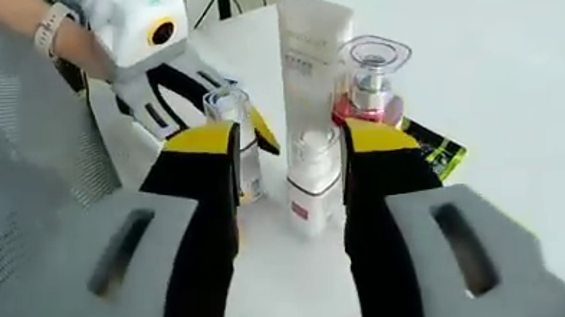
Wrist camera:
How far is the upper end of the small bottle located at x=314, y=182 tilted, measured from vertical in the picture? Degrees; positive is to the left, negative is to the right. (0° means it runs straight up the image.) -5
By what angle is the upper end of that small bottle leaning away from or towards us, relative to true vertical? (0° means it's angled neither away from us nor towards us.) 5° away
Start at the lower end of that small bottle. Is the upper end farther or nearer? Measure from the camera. Nearer
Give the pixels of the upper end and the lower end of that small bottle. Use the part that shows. x=318, y=128 and x=308, y=235
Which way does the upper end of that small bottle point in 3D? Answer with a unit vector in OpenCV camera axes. [0.00, -0.72, -0.69]
